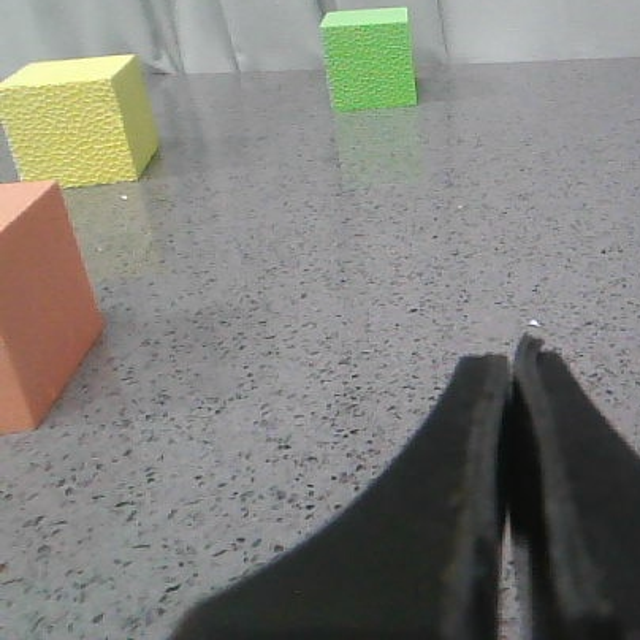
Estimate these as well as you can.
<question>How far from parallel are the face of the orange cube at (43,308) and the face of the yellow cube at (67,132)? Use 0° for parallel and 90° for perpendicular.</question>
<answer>81 degrees</answer>
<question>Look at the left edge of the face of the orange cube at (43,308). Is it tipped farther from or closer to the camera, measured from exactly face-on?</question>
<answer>closer</answer>
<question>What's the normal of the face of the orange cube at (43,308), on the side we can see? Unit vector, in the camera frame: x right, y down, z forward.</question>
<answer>[0.98, -0.07, -0.18]</answer>
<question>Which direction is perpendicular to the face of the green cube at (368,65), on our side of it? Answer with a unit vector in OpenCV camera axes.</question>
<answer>[-0.04, 0.54, -0.84]</answer>
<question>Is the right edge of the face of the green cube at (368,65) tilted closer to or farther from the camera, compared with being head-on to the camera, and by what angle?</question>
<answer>0 degrees</answer>
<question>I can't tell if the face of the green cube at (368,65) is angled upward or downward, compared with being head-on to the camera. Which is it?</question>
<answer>down</answer>
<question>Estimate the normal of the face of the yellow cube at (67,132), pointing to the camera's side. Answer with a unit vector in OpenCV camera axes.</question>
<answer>[0.04, 0.52, -0.85]</answer>
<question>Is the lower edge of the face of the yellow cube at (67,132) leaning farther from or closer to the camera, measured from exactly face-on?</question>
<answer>farther</answer>
